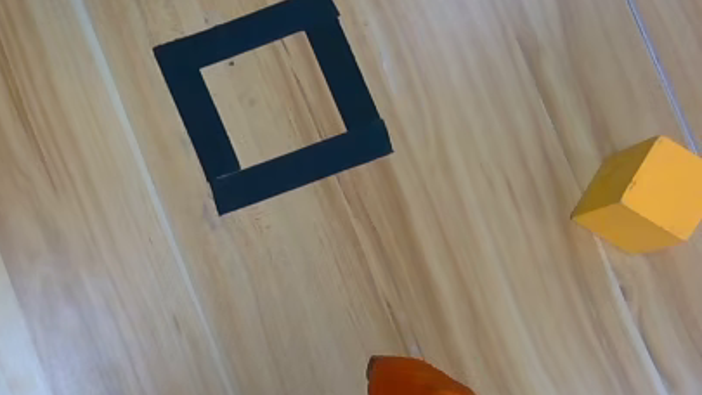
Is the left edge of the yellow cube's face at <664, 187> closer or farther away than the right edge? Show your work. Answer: Normal (right, down, forward): [0.27, -0.23, -0.94]
Result: closer
